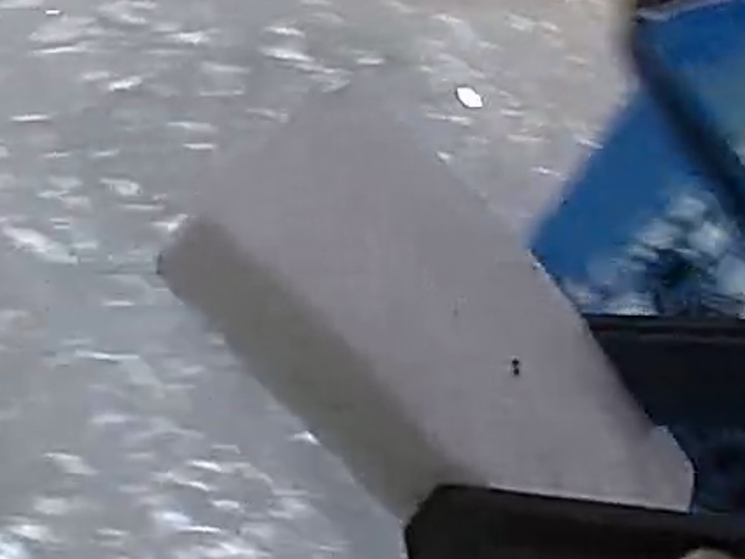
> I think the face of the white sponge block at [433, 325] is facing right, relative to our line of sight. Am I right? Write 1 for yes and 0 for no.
1
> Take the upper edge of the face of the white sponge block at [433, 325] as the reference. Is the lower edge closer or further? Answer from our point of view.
Closer.
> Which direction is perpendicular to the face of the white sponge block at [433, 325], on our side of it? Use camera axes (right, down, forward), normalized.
x=0.57, y=-0.50, z=-0.65
